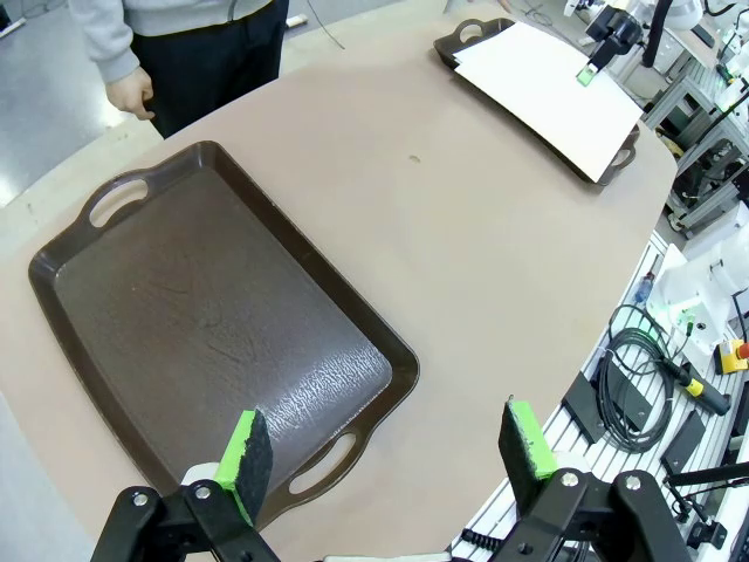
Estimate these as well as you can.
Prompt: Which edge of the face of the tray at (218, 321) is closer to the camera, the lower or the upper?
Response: The lower edge

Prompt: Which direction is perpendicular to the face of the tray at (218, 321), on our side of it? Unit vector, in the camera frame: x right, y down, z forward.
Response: x=0.21, y=-0.38, z=-0.90

